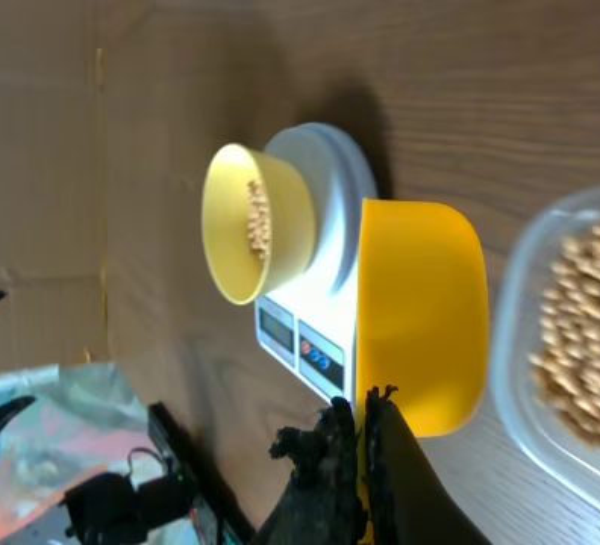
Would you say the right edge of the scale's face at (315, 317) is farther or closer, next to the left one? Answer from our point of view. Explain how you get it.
Normal (right, down, forward): [-0.84, 0.21, -0.50]
Result: closer

